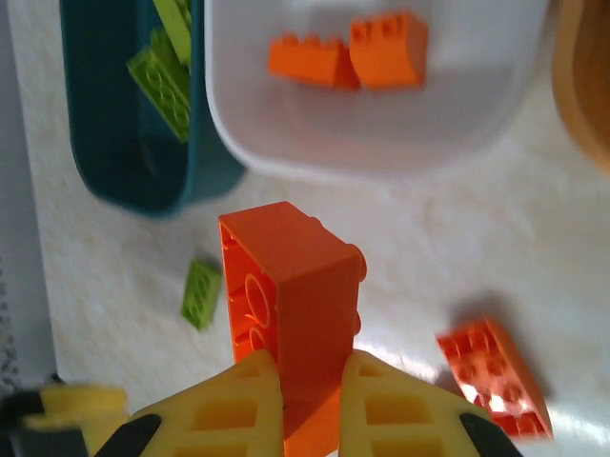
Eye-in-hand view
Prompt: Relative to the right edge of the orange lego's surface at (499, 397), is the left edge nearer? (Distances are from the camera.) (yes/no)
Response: No

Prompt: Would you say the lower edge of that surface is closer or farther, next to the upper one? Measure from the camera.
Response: Farther

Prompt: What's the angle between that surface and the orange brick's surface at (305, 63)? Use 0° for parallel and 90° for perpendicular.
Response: 3°

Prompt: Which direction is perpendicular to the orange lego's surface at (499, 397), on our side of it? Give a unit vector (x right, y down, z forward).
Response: x=-0.56, y=0.15, z=-0.81

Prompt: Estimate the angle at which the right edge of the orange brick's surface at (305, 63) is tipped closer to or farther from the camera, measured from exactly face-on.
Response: 34° closer

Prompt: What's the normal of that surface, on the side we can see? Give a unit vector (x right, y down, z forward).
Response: x=-0.54, y=0.11, z=-0.83

